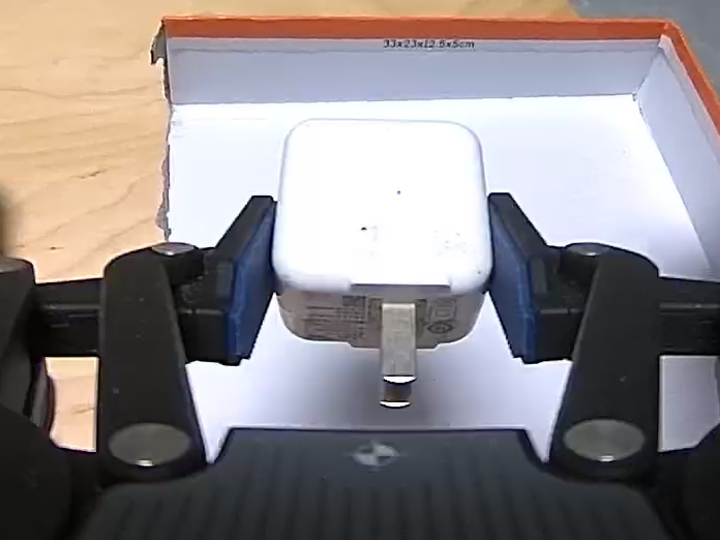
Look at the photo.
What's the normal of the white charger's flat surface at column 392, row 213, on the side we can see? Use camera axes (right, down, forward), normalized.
x=-0.02, y=-0.55, z=-0.83
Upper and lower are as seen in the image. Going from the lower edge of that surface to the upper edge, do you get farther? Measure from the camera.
Yes
